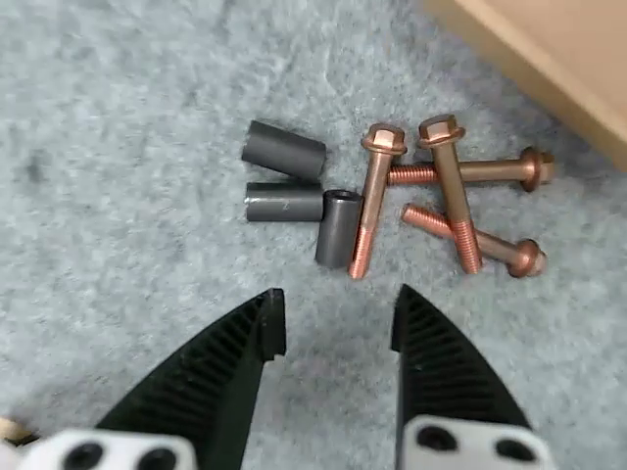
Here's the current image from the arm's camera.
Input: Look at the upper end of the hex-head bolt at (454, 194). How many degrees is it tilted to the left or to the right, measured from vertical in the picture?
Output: to the left by 14 deg
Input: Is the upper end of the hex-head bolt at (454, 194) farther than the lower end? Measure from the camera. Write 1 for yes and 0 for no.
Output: 0
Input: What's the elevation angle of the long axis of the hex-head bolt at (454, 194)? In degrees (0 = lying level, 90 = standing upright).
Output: 1 deg
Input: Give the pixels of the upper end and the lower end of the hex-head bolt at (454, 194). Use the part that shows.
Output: (434, 116) and (474, 273)
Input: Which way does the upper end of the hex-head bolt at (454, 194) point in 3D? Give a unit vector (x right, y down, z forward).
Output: (-0.35, -0.85, -0.39)
